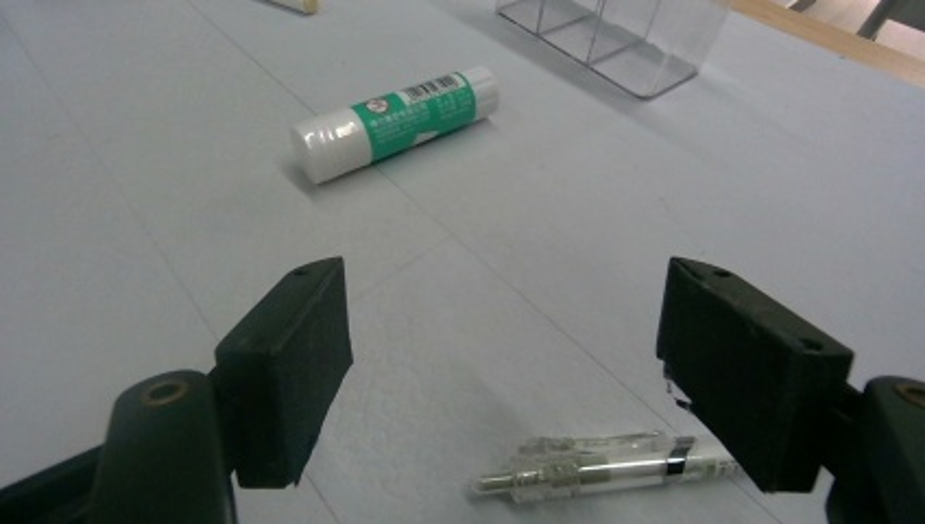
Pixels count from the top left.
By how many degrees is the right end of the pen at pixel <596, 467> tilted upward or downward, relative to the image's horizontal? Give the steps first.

Ends: right <733, 450>; left <471, 481>
Result: up by 7 degrees

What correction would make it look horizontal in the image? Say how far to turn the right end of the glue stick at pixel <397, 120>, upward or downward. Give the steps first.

Ends: right <495, 83>; left <298, 158>
Result: turn it down by 21 degrees

